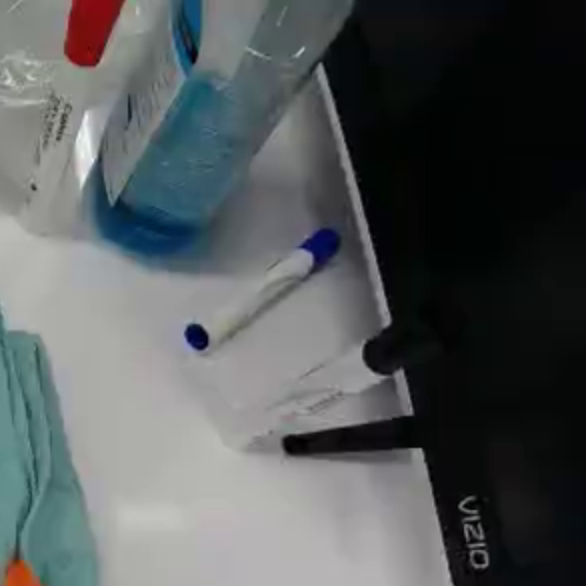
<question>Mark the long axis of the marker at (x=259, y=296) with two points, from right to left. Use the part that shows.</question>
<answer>(x=338, y=234) and (x=191, y=349)</answer>
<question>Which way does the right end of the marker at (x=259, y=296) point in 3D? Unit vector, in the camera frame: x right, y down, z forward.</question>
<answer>(0.51, -0.42, 0.75)</answer>
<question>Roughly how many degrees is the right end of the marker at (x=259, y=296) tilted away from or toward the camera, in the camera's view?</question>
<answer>away by 47°</answer>
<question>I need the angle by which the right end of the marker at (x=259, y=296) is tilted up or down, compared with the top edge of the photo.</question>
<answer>up by 38°</answer>
